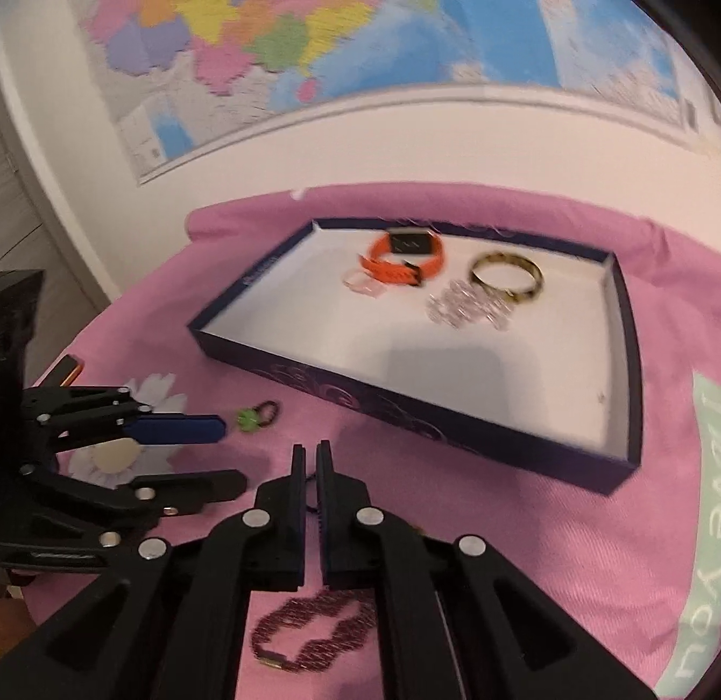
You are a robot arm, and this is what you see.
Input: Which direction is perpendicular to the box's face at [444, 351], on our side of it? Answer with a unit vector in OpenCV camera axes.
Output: [-0.19, -0.69, -0.69]
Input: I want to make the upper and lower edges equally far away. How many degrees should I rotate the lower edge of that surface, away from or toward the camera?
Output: turn it 44 deg away from the camera
